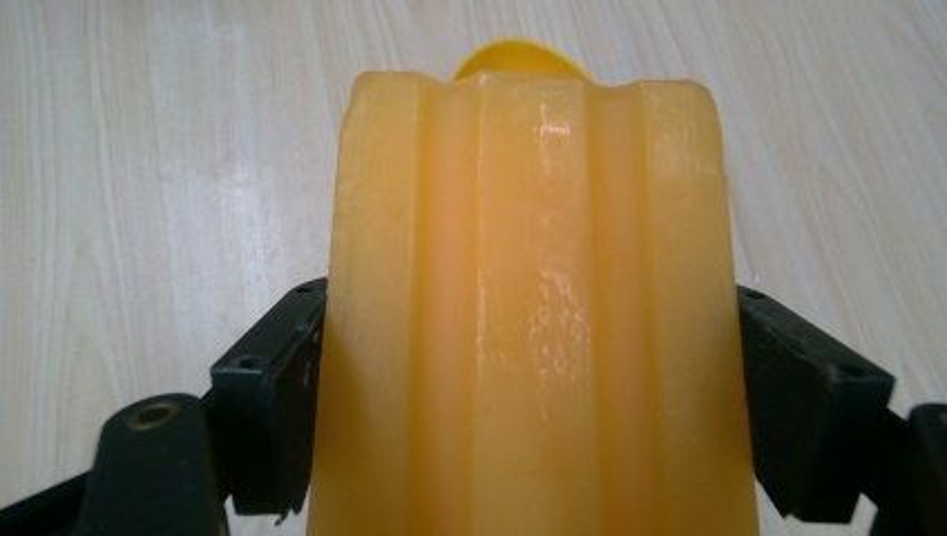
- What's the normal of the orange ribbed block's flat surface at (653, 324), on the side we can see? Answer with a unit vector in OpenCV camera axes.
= [-0.02, -0.17, -0.98]
